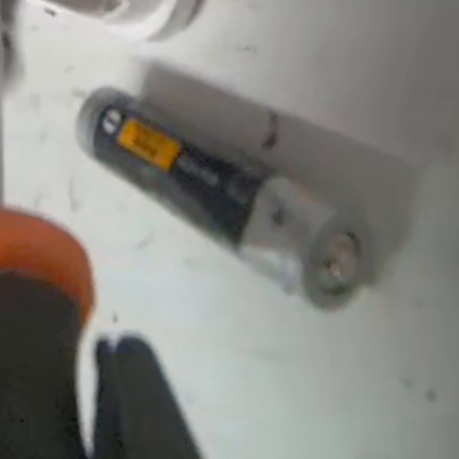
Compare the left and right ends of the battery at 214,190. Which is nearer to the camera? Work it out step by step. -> Ends: right 360,279; left 81,110
Axis, left to right (right, down, forward): x=0.67, y=0.37, z=-0.64
Result: Right.
